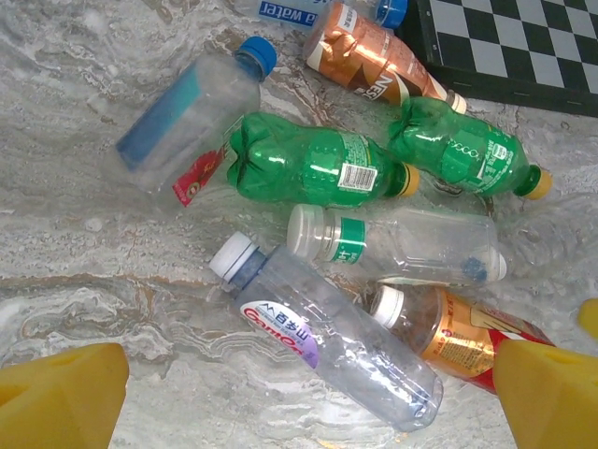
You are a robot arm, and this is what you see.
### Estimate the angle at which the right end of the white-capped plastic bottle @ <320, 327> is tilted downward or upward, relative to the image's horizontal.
40° down

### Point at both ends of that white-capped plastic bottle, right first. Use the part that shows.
<432, 420> and <223, 245>

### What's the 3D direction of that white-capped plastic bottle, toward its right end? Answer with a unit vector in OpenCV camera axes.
[0.76, 0.65, 0.07]

